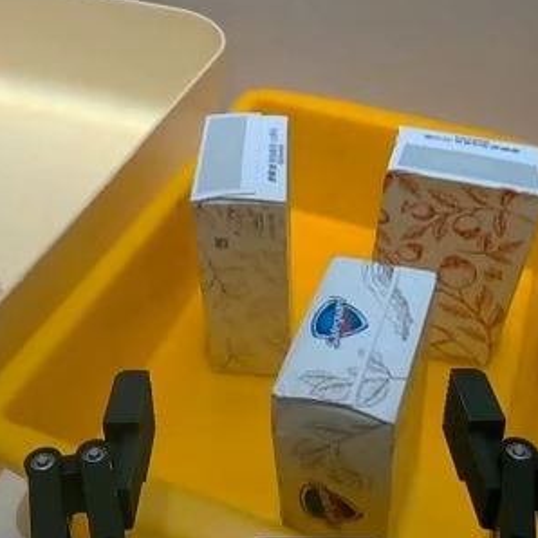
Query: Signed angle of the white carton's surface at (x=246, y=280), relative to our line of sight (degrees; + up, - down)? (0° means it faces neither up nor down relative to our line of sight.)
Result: -43
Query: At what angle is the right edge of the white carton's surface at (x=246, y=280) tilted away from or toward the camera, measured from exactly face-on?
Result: Toward the camera by 9°
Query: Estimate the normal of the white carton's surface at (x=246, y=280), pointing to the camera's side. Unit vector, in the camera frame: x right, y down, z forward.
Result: [-0.09, 0.67, -0.74]
